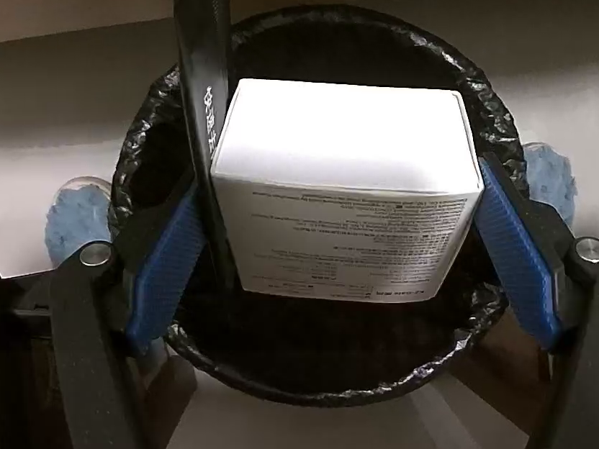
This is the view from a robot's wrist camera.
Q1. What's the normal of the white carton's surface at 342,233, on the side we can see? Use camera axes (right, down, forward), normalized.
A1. [-0.12, 0.80, -0.59]

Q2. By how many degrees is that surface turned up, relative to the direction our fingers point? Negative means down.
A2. -16

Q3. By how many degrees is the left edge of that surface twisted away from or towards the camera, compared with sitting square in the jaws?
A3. away by 3°

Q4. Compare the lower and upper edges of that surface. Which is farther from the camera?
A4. lower

